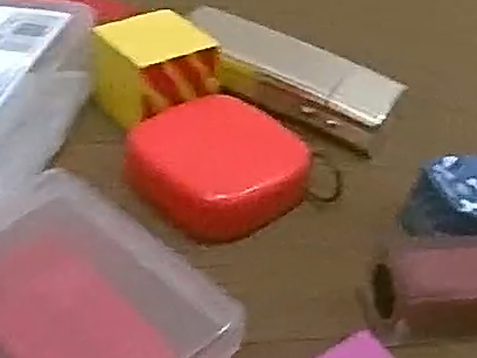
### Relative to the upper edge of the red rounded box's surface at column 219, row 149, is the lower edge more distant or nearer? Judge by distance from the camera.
nearer

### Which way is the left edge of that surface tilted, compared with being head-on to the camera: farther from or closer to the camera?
closer

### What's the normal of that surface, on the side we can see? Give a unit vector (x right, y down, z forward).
[0.11, -0.75, -0.65]

